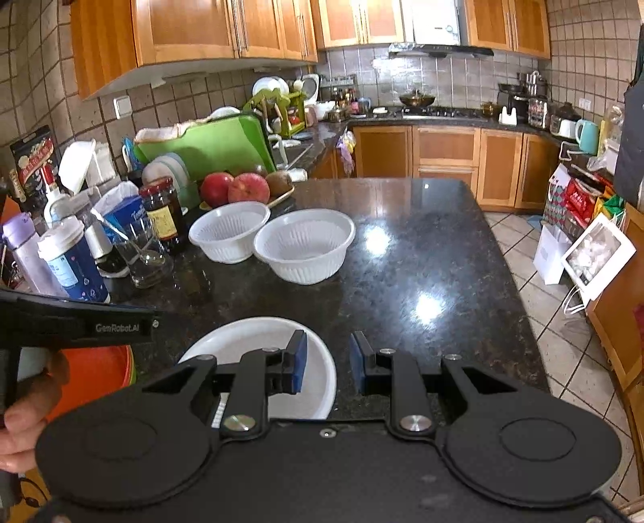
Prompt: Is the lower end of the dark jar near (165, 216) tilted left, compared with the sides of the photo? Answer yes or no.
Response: No.

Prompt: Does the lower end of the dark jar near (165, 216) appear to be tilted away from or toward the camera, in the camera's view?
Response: Away from the camera.

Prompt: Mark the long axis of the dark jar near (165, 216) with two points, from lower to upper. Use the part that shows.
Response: (179, 252) and (154, 180)

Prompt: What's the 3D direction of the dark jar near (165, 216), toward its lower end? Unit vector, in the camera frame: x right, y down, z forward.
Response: [0.14, 0.84, 0.52]

